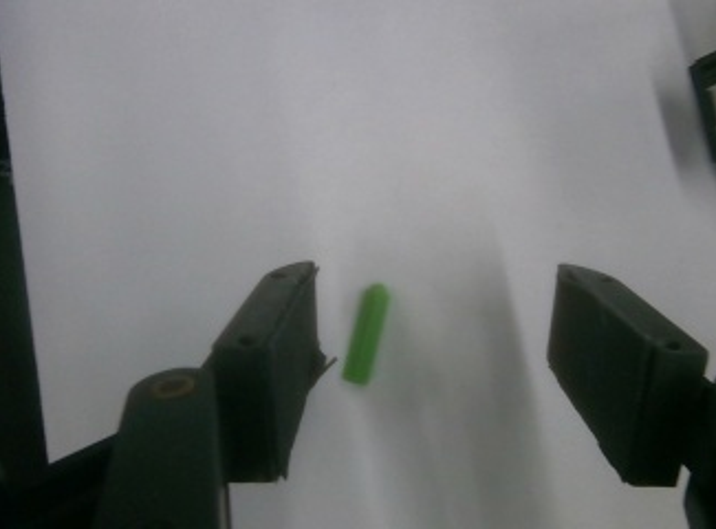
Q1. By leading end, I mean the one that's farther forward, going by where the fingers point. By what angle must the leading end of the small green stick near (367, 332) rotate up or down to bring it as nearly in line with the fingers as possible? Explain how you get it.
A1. Ends: upper (379, 283); lower (354, 383)
Axis, lower to upper (right, down, forward): [0.25, -0.97, 0.07]
Fingers: [0.06, -0.31, 0.95]
Result: turn it down by 67°

